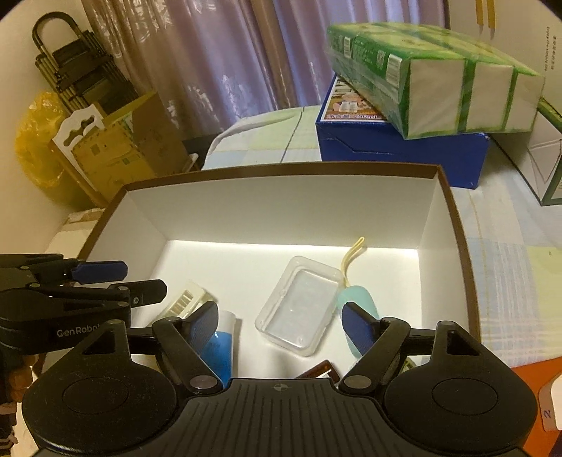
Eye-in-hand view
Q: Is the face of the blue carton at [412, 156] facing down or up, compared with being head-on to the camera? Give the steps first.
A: Normal (right, down, forward): x=-0.26, y=0.78, z=-0.56
Result: down
